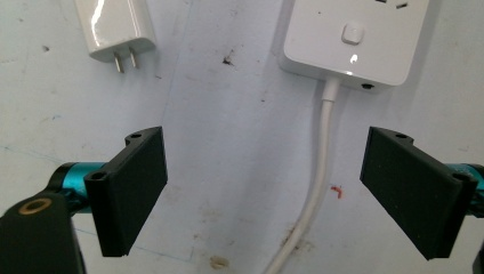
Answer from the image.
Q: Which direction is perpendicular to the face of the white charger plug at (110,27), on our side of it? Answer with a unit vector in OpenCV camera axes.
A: x=-0.05, y=0.03, z=-1.00
